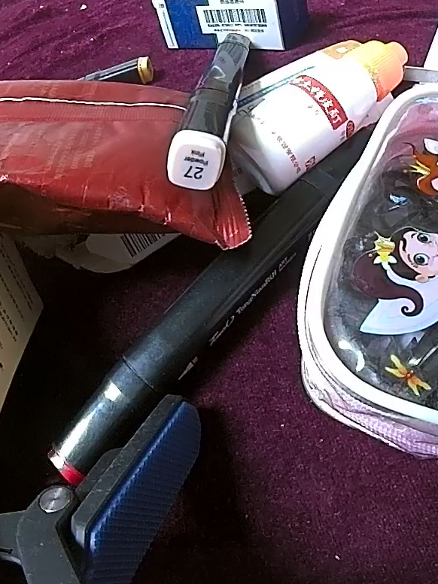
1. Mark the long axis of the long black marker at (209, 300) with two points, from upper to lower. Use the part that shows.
(374, 135) and (61, 476)
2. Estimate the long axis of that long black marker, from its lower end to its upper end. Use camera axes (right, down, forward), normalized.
(0.68, -0.71, 0.15)
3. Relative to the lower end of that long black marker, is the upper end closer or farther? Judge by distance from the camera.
farther
